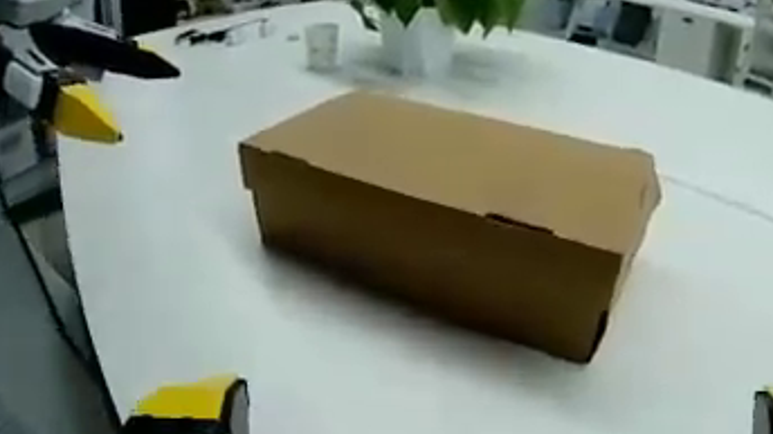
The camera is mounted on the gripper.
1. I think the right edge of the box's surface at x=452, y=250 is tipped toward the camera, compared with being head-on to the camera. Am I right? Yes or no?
yes
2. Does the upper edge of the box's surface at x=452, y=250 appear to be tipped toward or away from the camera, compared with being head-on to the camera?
toward the camera
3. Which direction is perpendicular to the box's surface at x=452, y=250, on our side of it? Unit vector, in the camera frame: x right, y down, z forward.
x=-0.57, y=0.49, z=-0.66
